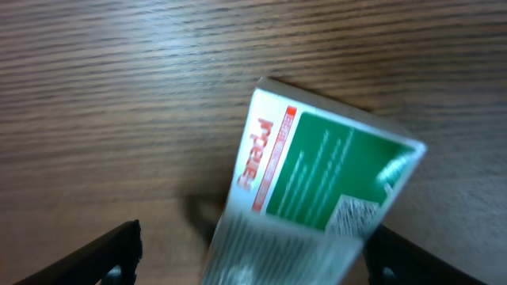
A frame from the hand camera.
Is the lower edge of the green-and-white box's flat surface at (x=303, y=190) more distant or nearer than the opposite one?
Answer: More distant.
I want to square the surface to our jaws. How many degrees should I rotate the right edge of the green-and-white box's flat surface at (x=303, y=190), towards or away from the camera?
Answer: Turn it 7° away from the camera.
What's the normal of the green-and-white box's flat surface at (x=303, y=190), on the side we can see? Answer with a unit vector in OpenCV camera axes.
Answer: (-0.14, 0.28, -0.95)
